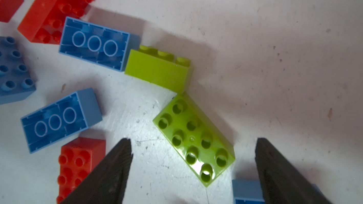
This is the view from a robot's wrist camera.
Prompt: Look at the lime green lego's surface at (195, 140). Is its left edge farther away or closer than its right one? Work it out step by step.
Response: Normal (right, down, forward): x=-0.22, y=0.22, z=-0.95
Result: farther away

